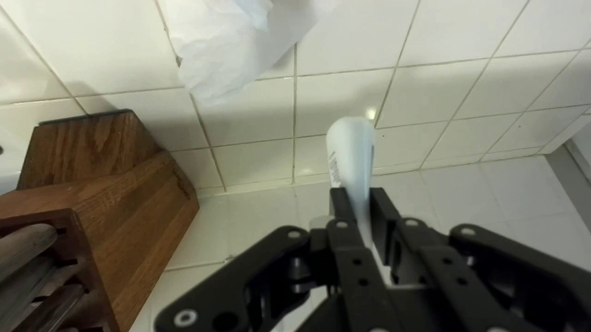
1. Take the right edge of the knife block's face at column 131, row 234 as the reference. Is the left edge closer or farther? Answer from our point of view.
closer
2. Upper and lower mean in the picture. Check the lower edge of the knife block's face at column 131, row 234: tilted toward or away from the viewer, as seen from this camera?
toward
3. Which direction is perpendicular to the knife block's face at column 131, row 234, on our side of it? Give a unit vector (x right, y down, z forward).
x=0.98, y=-0.17, z=0.01
